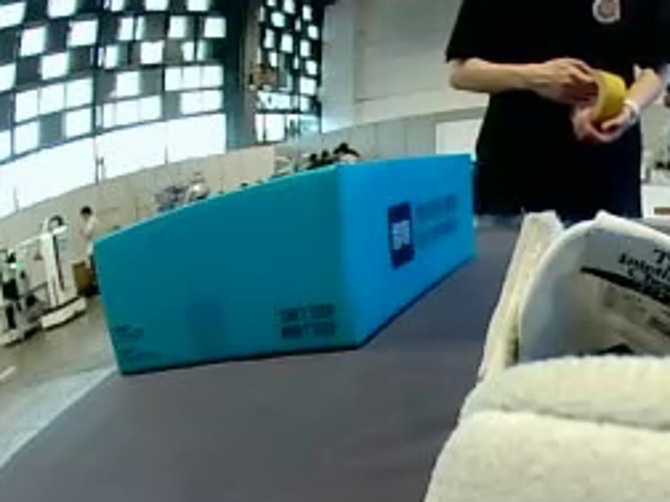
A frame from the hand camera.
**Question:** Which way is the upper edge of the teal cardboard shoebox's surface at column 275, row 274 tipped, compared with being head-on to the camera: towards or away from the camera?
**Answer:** Towards the camera.

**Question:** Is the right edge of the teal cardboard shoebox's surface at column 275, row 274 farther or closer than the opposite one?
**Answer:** Closer.

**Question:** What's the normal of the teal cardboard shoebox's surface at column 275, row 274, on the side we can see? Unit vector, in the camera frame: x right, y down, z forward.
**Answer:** x=-0.45, y=0.21, z=-0.87

